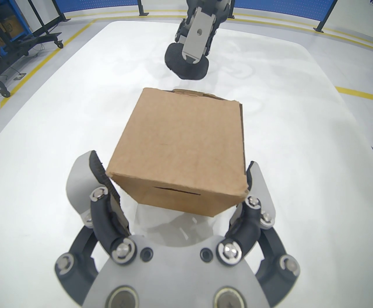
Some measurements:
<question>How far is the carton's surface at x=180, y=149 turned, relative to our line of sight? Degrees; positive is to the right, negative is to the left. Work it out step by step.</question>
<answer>Normal (right, down, forward): [0.07, -0.55, -0.84]
Result: 2</answer>
